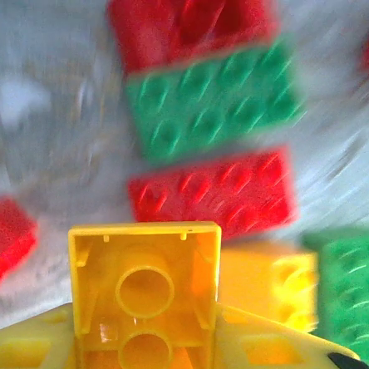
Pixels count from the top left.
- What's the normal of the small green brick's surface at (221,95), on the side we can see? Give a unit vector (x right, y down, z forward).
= (0.24, 0.10, -0.97)
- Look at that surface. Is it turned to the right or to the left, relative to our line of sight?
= Right.
